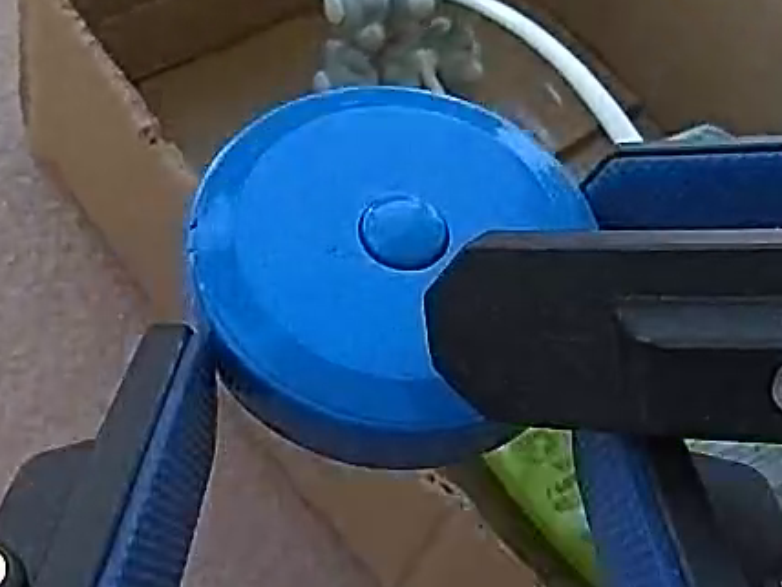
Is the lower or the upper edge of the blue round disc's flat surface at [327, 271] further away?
Upper.

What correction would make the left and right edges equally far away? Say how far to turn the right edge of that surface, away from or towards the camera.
Turn it 5° towards the camera.

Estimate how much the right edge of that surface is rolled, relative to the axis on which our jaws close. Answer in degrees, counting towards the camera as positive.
-7

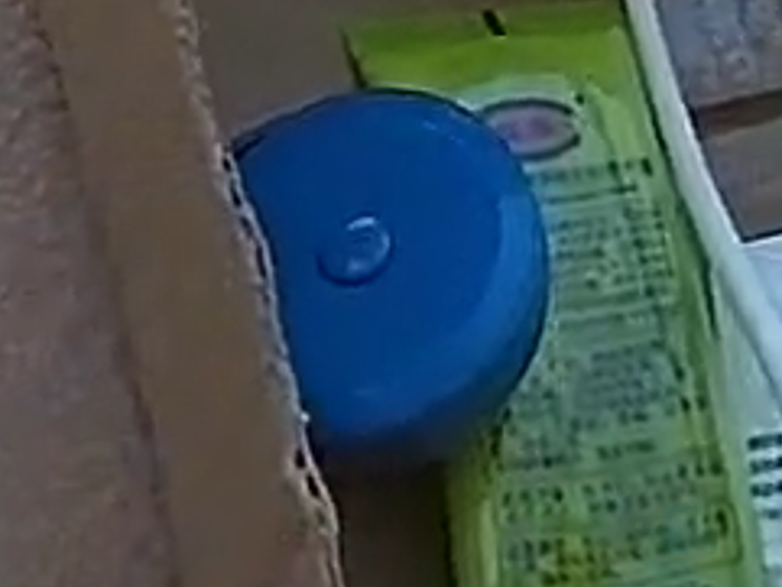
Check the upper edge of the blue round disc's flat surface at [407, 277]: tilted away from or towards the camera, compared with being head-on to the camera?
Away.

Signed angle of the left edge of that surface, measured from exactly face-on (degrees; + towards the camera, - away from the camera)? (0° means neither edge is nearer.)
-5

